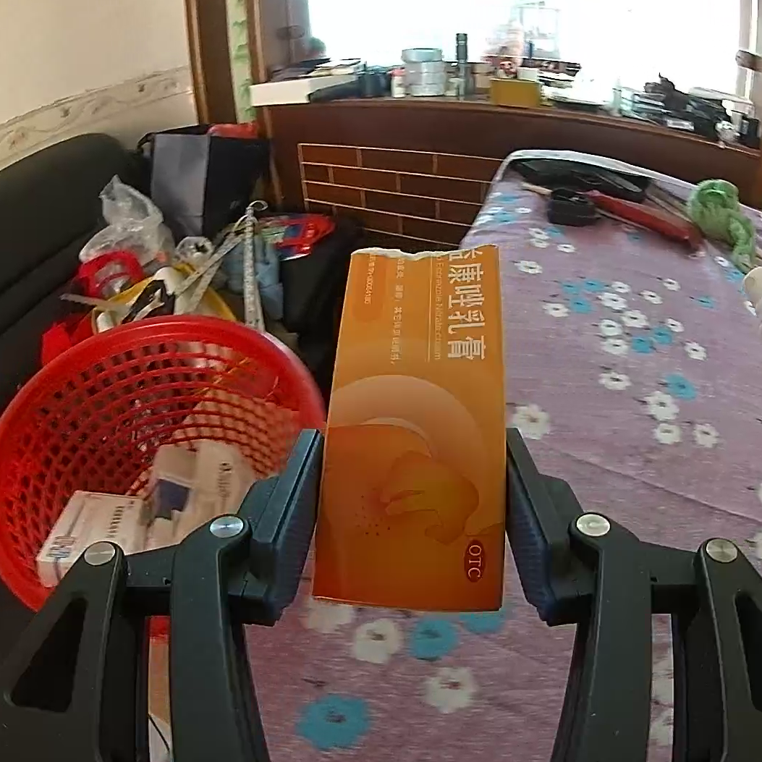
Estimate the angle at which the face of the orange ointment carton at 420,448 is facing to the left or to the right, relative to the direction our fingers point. left by 12°
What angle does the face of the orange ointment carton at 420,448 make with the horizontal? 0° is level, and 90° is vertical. 28°
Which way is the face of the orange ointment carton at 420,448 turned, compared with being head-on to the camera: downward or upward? up
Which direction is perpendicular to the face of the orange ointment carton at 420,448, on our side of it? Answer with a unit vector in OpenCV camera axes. [-0.19, -0.35, -0.92]
